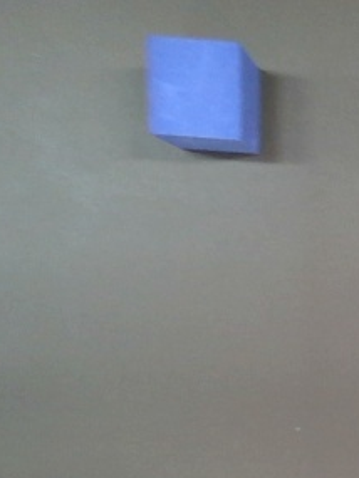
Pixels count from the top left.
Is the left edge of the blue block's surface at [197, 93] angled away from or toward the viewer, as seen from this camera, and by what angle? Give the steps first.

Normal (right, down, forward): (-0.30, 0.02, -0.95)
Result: away from the viewer by 16°

